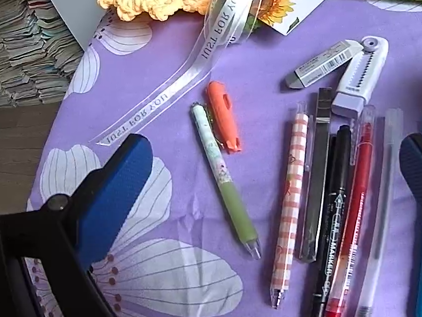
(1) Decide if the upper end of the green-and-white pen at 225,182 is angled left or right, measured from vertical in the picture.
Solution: left
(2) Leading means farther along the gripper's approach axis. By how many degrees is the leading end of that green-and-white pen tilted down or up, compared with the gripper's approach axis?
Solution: 24 deg up
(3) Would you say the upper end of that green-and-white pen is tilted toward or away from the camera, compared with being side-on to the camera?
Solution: away
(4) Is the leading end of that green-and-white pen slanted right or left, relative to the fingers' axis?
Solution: left
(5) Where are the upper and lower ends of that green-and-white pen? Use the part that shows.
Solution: 195,102 and 259,258
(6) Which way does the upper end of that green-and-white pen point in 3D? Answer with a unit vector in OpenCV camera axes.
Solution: [-0.28, -0.80, 0.53]
